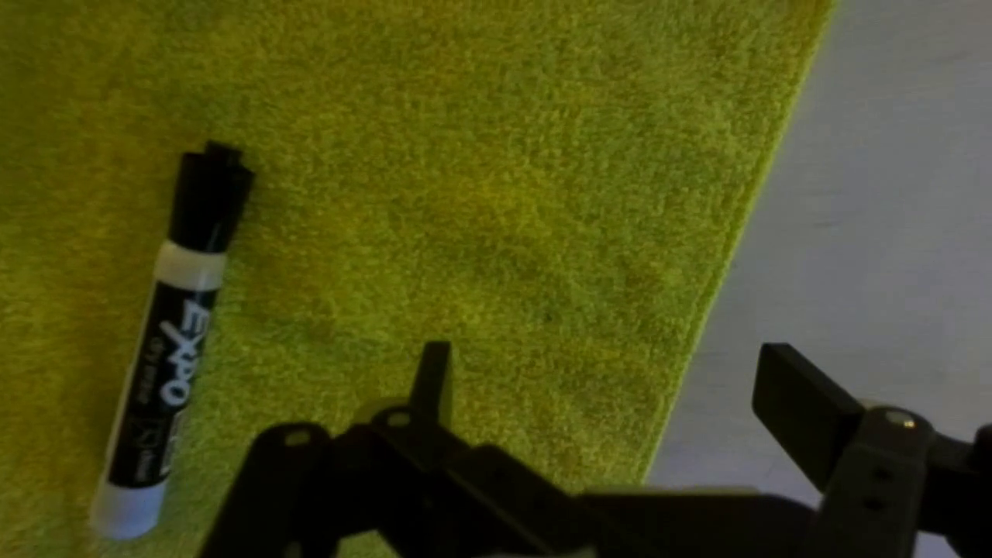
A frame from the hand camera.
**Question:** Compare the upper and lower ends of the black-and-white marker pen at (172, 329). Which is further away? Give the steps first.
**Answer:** Ends: lower (115, 538); upper (223, 146)
Axis, upper to lower (right, down, forward): x=-0.34, y=0.93, z=0.15
Result: Lower.

